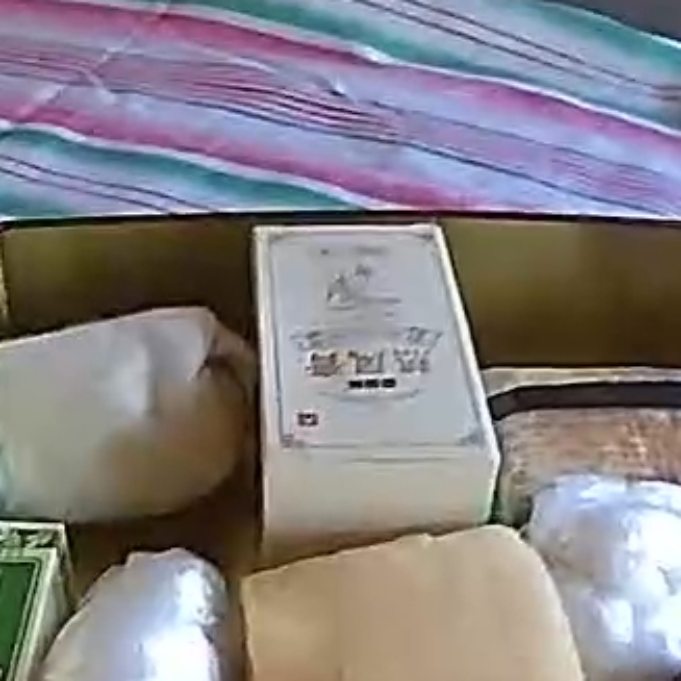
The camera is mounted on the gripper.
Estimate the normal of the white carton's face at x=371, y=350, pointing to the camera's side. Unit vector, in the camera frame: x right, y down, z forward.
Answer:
(0.03, -0.80, -0.60)
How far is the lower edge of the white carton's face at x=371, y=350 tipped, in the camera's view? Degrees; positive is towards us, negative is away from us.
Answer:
53
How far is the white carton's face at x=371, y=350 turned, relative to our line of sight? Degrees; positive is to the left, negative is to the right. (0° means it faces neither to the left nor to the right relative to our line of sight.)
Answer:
-4
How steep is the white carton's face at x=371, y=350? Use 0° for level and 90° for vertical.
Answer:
2 deg
